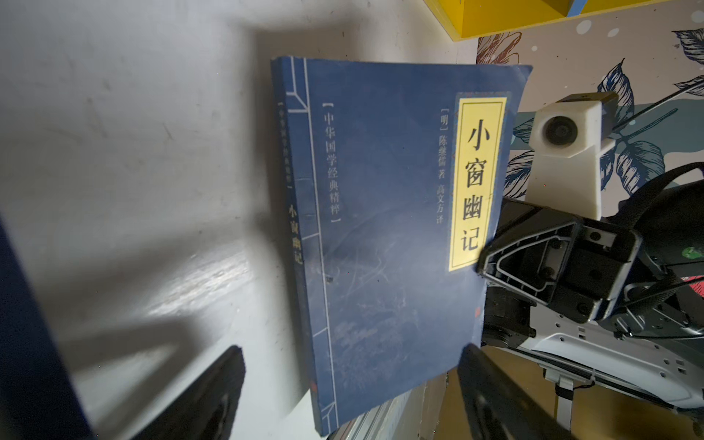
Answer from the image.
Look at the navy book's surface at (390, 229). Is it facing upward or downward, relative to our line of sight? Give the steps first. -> Normal (right, down, forward): x=0.43, y=0.29, z=-0.85
Result: downward
